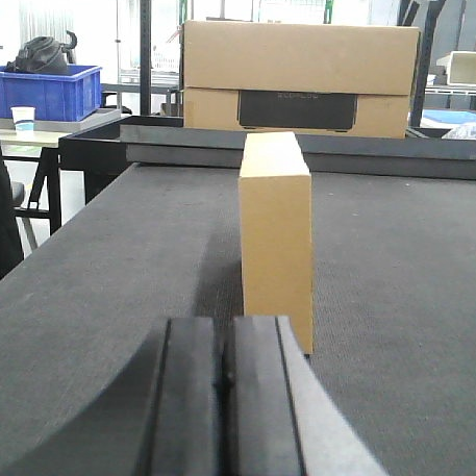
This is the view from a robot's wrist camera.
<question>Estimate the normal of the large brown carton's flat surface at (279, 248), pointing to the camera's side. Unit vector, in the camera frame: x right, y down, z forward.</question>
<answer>[0.03, 0.33, -0.94]</answer>
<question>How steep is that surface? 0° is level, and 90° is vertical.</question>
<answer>89°</answer>
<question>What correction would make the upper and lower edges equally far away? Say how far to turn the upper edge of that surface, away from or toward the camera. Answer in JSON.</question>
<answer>{"turn": "away", "degrees": 21}</answer>
